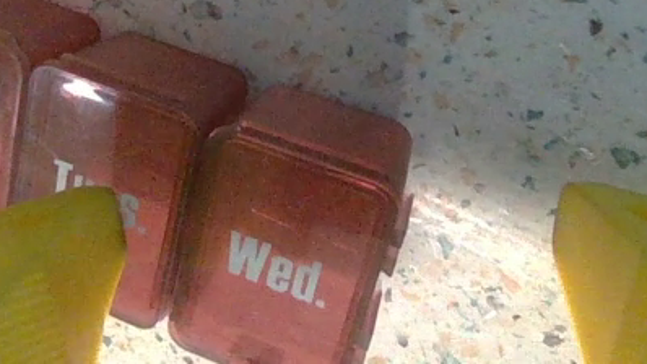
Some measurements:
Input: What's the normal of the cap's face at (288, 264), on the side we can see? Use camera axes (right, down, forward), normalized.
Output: (-0.26, 0.45, -0.85)
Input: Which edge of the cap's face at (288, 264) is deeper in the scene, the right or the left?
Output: left
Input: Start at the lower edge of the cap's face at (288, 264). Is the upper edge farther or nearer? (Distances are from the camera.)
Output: nearer
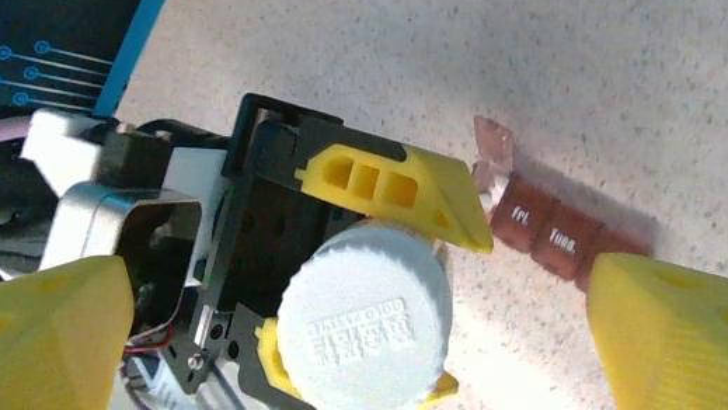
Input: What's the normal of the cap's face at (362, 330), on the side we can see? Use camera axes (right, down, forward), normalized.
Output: (-0.21, 0.14, -0.97)
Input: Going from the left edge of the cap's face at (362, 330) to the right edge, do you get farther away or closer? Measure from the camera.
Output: closer
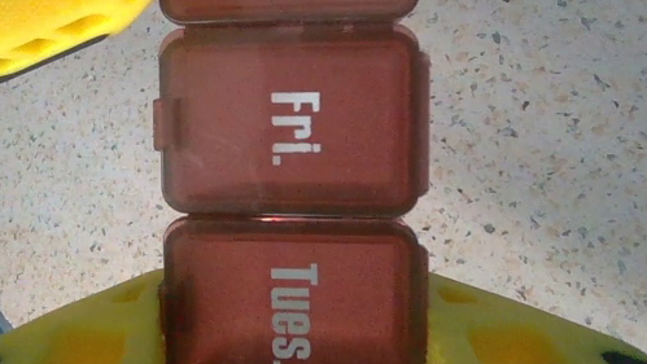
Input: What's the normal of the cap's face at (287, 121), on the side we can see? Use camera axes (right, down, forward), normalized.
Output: (-0.08, 0.17, -0.98)
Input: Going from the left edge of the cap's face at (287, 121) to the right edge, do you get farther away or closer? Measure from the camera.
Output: closer
